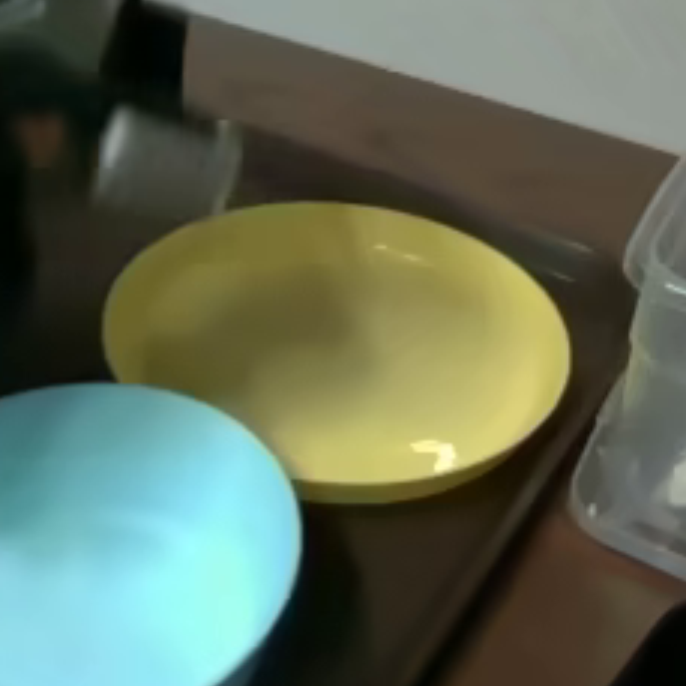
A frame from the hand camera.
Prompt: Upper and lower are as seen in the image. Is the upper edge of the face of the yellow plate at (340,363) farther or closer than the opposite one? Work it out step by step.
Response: Normal (right, down, forward): x=0.06, y=-0.78, z=-0.63
Result: Farther.

